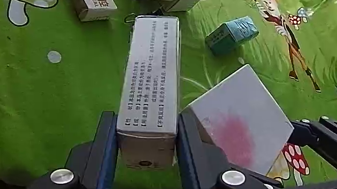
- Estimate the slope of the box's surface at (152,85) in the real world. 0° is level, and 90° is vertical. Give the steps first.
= Normal (right, down, forward): x=0.06, y=-0.54, z=-0.84
Up: x=0.59, y=-0.44, z=-0.67
Result: 33 degrees
